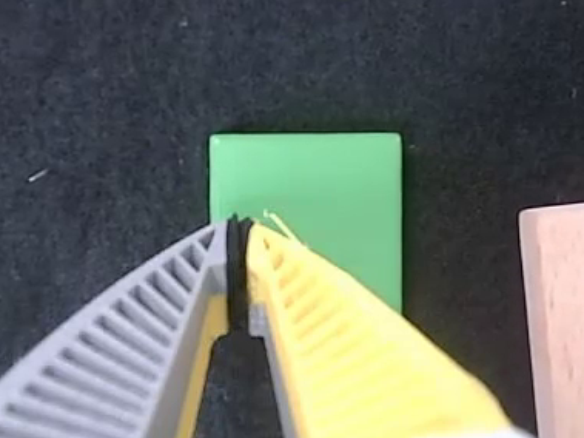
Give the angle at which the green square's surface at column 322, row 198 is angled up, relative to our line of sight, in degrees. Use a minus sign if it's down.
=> -10
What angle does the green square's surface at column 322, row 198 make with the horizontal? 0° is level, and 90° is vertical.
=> 6 degrees
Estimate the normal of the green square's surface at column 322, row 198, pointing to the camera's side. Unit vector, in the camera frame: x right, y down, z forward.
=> (-0.02, 0.20, -0.98)
